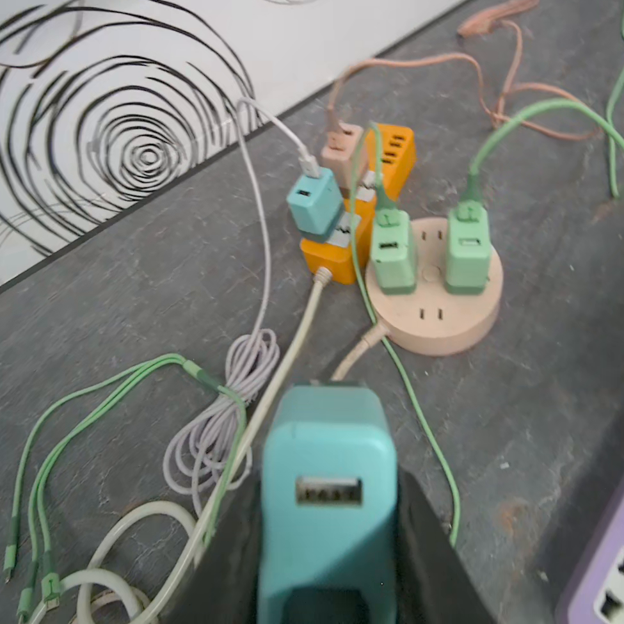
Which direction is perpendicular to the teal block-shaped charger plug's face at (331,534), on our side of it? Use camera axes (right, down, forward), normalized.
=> (-0.02, 0.05, -1.00)
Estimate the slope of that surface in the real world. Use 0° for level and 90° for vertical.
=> 35 deg
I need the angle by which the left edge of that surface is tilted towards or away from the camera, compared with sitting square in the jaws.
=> 1 deg towards
